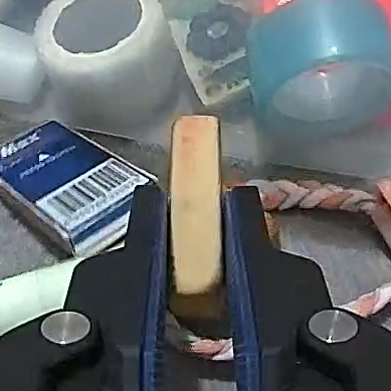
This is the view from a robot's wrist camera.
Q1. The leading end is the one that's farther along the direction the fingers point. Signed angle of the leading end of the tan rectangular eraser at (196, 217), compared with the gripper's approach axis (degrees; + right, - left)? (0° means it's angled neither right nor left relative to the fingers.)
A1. -1

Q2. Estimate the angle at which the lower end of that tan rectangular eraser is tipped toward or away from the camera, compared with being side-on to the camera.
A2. Toward by 35°.

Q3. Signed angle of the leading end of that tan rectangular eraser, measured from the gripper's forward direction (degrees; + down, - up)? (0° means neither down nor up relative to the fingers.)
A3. -26

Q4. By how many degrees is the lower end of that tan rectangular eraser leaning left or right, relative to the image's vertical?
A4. Right by 1°.

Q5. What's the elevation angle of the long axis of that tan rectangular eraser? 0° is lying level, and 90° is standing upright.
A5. 3°.

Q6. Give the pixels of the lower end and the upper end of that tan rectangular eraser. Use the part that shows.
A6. (199, 318) and (194, 115)

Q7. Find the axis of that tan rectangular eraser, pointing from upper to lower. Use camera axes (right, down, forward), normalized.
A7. (0.02, 0.81, -0.59)

